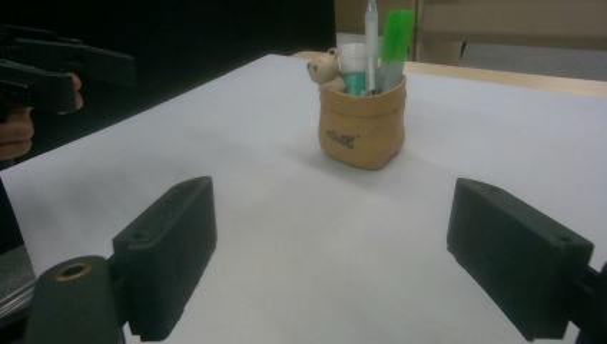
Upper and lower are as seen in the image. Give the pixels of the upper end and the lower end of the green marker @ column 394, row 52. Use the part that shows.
column 401, row 10 and column 387, row 91
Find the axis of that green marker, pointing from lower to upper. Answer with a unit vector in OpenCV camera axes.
x=0.09, y=-0.94, z=-0.33
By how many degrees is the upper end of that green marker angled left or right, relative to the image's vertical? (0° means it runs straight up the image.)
10° right.
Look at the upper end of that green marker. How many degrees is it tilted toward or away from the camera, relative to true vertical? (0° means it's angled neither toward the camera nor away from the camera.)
20° away from the camera.
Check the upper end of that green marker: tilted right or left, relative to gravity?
Right.
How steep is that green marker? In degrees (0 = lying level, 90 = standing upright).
68°.
